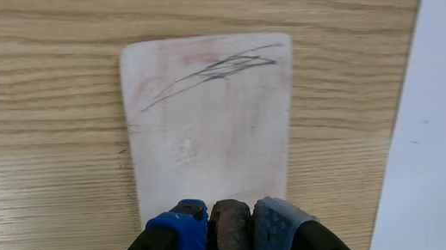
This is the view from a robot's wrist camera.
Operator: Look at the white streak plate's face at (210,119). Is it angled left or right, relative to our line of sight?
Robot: right
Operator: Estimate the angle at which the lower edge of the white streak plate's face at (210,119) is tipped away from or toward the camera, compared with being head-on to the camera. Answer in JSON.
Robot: {"direction": "away", "degrees": 10}
